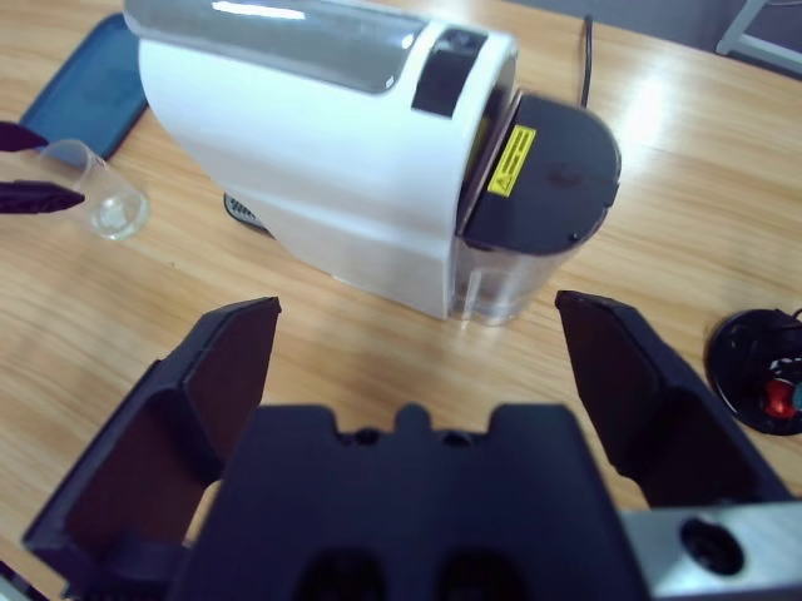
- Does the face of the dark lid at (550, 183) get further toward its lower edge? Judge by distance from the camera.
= no
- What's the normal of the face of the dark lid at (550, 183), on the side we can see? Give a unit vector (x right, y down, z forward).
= (-0.12, -0.32, -0.94)
